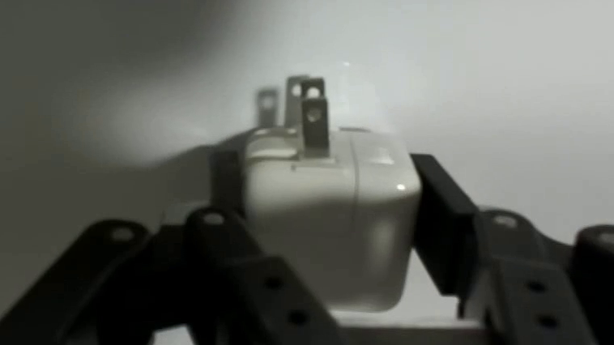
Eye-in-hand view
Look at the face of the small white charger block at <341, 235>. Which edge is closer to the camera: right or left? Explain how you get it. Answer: Normal (right, down, forward): (0.12, 0.49, -0.86)
Result: Left.
